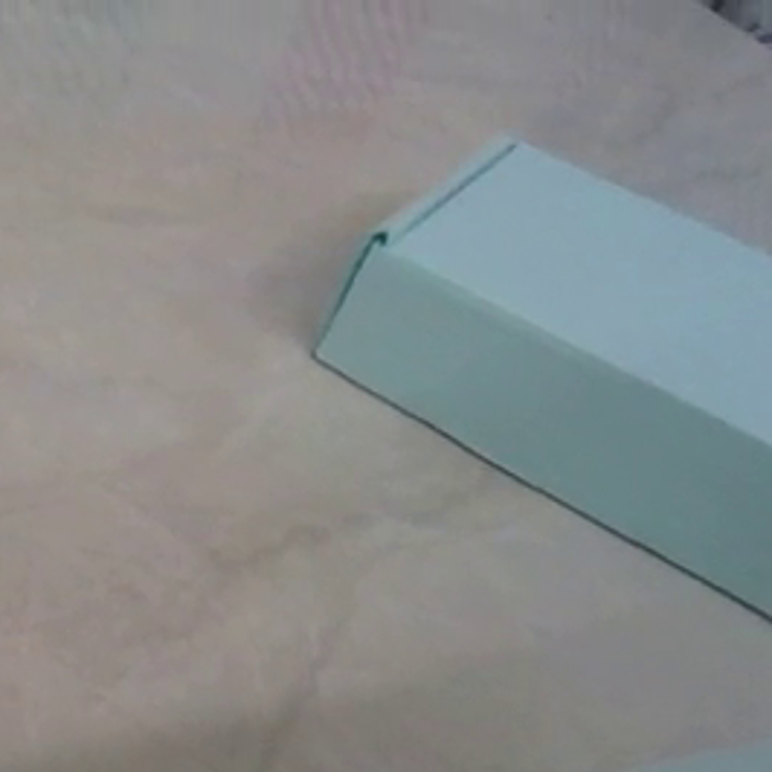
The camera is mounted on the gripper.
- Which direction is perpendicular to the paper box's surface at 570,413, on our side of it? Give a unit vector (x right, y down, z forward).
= [-0.36, 0.34, -0.87]
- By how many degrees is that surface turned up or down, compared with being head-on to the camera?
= Down by 22 degrees
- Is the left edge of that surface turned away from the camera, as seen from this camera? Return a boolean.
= True
